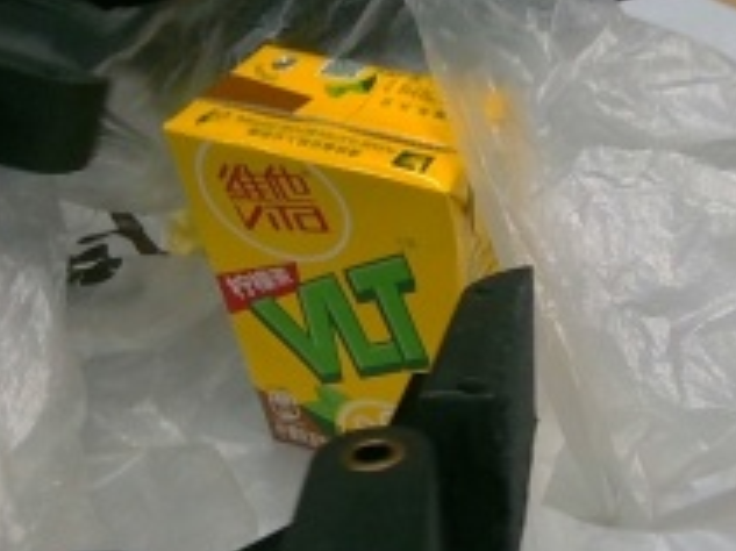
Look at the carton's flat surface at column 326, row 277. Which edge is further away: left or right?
Left
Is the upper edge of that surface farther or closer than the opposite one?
Closer
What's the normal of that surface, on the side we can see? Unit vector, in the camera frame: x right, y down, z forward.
[-0.40, 0.65, -0.65]
